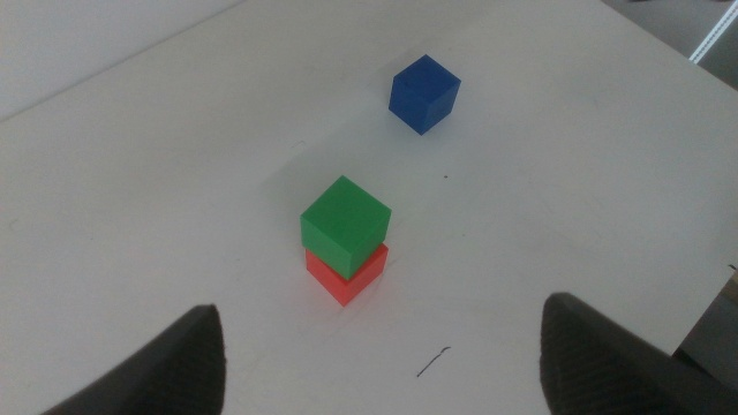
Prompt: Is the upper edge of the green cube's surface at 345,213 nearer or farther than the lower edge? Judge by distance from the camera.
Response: farther

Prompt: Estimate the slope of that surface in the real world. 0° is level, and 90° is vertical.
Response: 13°

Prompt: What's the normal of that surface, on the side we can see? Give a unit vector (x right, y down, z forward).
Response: (0.13, -0.34, -0.93)

